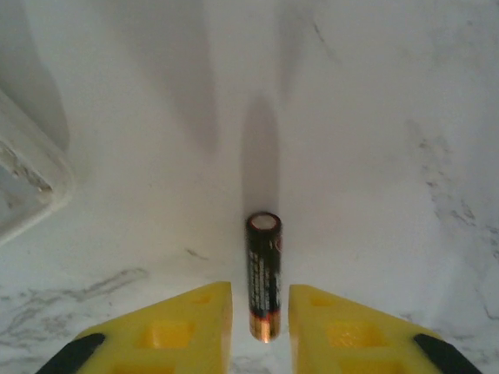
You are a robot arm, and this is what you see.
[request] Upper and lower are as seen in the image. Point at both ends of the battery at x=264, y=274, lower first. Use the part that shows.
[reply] x=265, y=342 and x=263, y=212
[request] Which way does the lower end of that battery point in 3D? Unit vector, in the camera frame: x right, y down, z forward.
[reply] x=0.03, y=0.87, z=0.48
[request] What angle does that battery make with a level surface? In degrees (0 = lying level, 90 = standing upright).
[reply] 1 deg
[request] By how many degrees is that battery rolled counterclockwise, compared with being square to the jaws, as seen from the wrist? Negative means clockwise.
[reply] 1
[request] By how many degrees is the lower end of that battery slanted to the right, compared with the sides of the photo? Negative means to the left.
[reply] 1
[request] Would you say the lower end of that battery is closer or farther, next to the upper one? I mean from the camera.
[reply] farther
